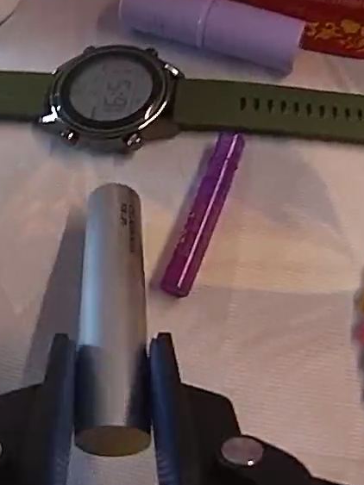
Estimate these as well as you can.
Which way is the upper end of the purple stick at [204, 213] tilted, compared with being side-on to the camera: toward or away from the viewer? away
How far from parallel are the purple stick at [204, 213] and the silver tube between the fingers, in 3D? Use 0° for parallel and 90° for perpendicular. 33 degrees
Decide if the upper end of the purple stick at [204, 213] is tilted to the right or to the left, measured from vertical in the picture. right
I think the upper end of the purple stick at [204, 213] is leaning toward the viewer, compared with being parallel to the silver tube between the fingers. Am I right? yes
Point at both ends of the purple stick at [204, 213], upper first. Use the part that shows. [234, 131] and [172, 295]
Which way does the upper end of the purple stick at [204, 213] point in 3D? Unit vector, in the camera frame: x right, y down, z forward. x=0.34, y=-0.87, z=0.36
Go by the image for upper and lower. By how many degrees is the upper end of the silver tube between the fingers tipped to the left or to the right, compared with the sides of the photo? right by 2 degrees
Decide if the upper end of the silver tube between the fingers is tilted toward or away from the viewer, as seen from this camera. away
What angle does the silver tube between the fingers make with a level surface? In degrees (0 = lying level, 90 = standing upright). 22 degrees
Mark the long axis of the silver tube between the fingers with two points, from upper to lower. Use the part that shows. [116, 183] and [108, 456]
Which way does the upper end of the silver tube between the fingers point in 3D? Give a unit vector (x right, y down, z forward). x=-0.07, y=-0.70, z=0.71
